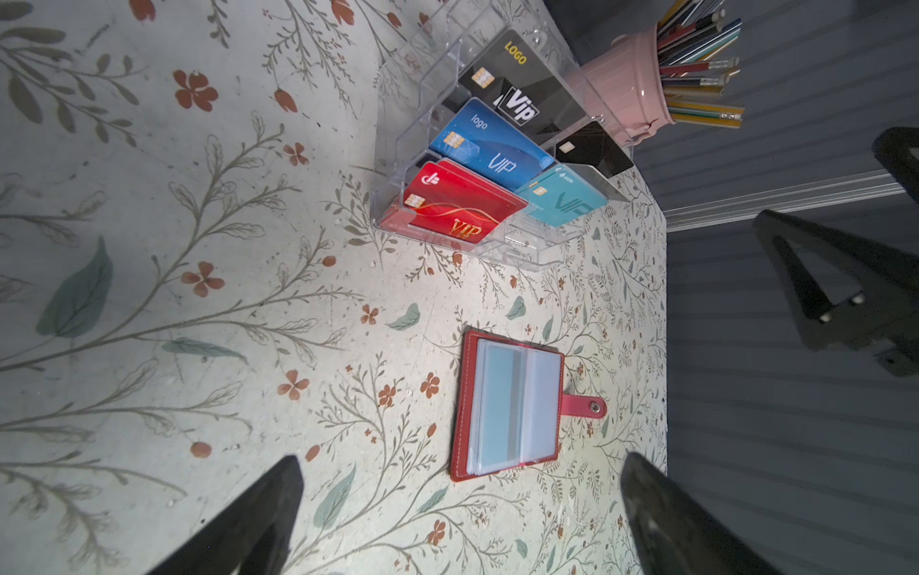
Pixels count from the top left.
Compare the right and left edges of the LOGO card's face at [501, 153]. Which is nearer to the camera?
left
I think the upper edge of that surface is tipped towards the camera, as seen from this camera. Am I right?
yes
